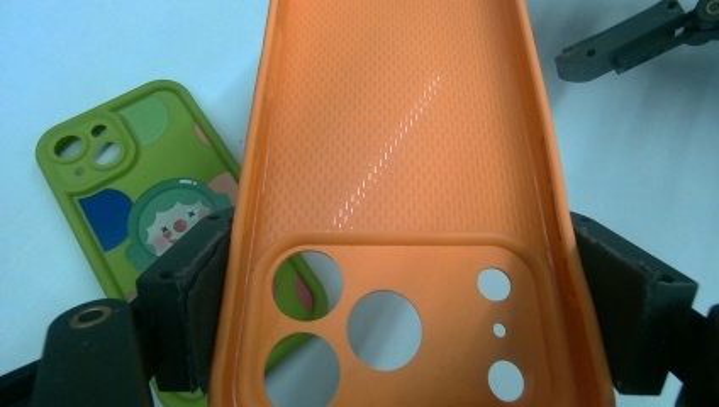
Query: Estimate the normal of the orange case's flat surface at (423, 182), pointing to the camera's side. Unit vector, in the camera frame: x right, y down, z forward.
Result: [0.01, -0.41, -0.91]
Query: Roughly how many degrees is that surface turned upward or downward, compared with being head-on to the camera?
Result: 28° up.
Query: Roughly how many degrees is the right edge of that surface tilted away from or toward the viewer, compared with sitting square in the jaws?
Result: 0°.
